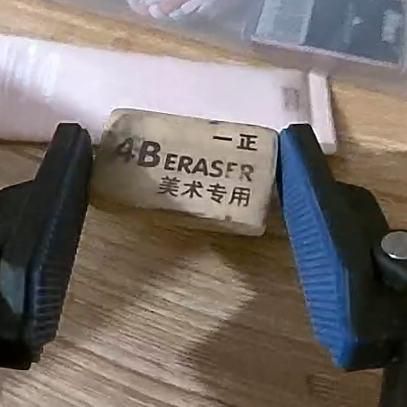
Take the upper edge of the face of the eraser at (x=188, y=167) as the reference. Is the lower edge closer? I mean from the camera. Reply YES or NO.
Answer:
YES
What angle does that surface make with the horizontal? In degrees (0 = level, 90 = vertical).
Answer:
10 degrees
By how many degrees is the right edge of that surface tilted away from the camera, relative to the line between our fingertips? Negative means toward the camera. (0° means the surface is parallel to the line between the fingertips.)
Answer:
-4
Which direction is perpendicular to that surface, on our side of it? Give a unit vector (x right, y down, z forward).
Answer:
x=-0.03, y=-0.19, z=-0.98
